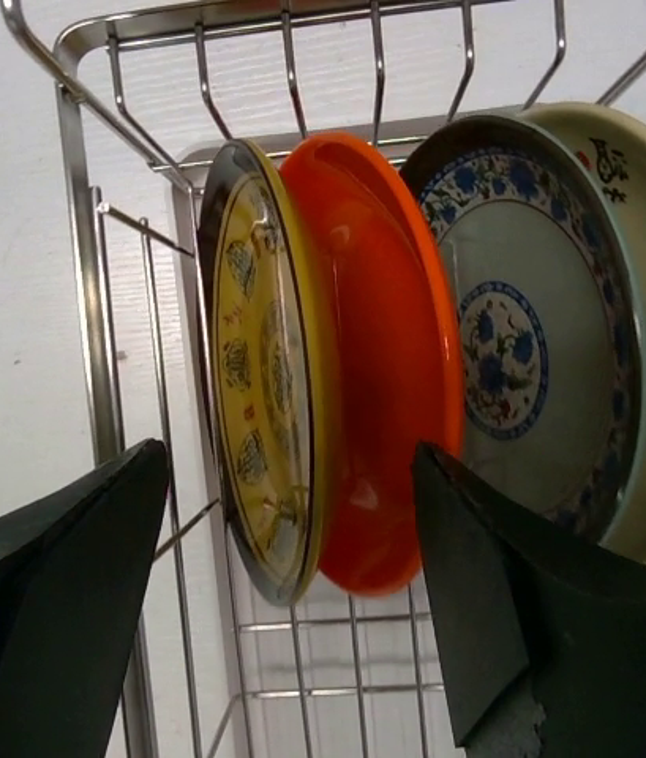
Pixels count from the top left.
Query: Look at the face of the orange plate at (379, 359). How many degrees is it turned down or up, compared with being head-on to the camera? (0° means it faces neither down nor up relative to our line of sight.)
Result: Down by 7 degrees
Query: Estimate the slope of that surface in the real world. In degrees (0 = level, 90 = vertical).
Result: 50 degrees
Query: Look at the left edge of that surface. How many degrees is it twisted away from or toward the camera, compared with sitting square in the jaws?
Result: Away by 53 degrees
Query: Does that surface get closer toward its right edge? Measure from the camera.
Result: Yep
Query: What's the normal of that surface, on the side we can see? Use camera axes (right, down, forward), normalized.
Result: [-0.79, 0.11, -0.60]
